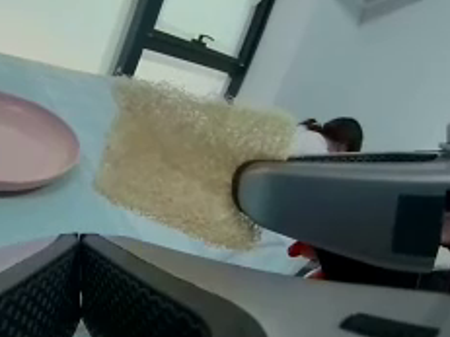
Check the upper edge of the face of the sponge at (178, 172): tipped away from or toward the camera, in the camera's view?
toward
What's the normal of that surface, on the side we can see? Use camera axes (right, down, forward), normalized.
(0.01, 0.32, -0.95)
